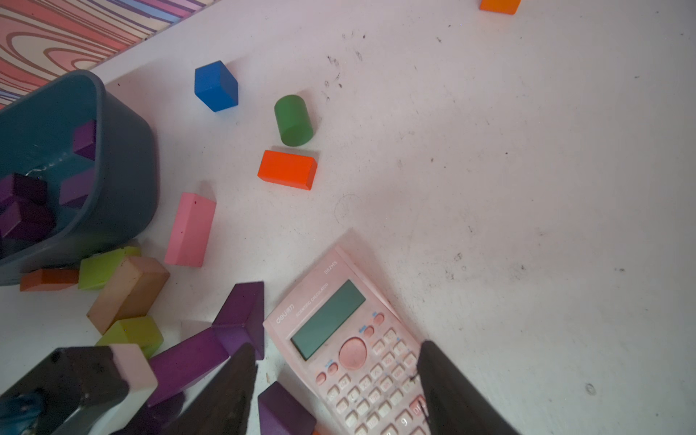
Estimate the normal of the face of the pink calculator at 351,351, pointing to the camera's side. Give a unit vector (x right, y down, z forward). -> (-0.15, -0.18, -0.97)
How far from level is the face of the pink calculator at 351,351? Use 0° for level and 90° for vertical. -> 4 degrees
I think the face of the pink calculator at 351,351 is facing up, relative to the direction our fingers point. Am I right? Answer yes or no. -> Yes
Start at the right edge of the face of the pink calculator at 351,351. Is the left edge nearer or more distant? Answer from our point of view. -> More distant
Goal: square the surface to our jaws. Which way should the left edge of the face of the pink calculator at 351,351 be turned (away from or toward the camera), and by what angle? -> Turn it 11 degrees toward the camera
